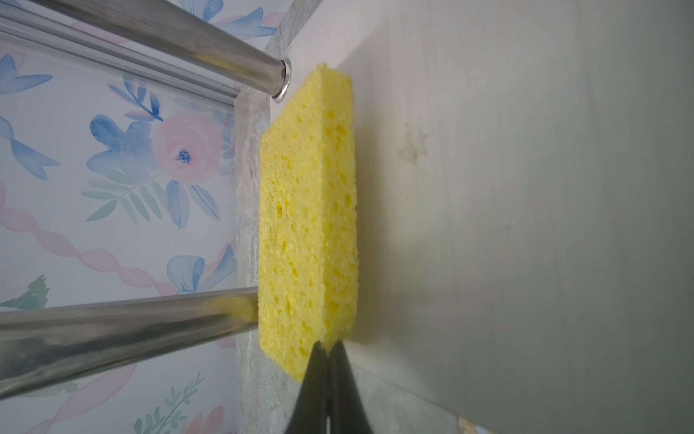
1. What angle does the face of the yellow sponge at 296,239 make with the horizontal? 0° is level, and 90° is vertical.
5 degrees
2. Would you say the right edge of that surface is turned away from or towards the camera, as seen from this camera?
towards
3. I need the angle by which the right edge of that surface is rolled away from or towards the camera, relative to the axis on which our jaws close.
towards by 56 degrees
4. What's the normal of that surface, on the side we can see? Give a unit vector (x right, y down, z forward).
x=-0.78, y=-0.03, z=-0.62
